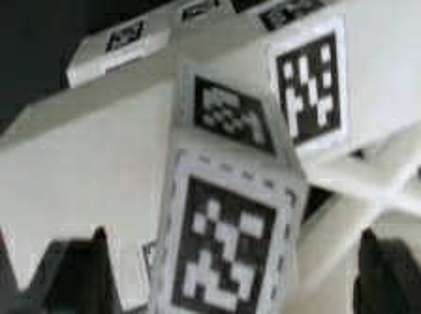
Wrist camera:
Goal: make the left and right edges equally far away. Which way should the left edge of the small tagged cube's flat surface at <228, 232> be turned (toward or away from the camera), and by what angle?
Turn it away from the camera by 5 deg.
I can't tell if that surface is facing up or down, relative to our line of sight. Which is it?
Down.
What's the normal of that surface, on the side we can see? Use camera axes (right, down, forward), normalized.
x=0.02, y=0.46, z=-0.89
